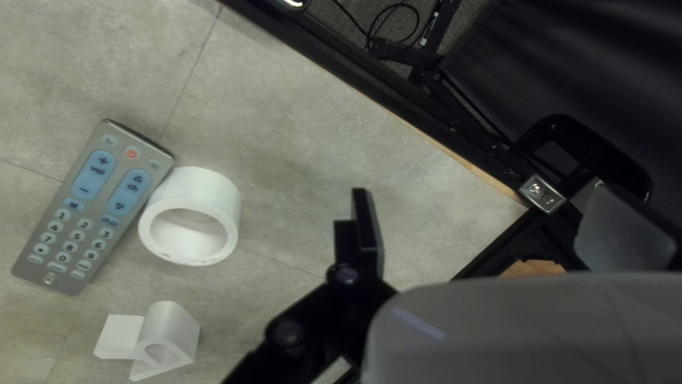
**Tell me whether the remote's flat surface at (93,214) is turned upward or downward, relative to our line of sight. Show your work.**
Normal (right, down, forward): (0.18, 0.53, -0.83)
Result: down

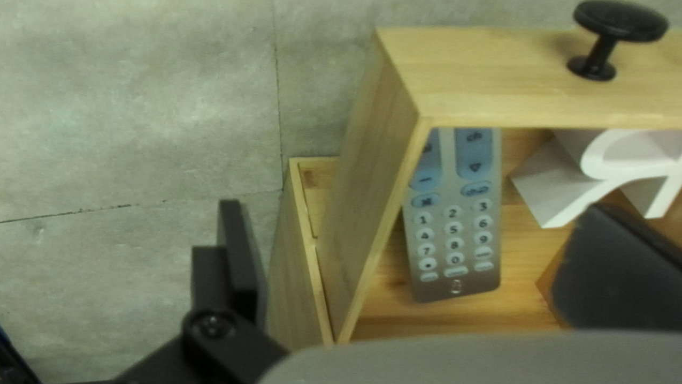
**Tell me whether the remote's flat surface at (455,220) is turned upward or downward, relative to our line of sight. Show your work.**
Normal (right, down, forward): (0.18, 0.58, -0.79)
Result: down

